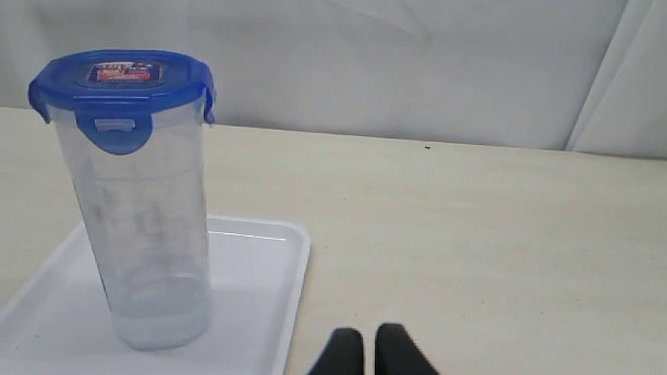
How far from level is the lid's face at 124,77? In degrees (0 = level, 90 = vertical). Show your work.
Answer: Normal (right, down, forward): x=0.06, y=-0.87, z=-0.49
Up: x=0.06, y=-0.88, z=-0.48
Result: 1 deg
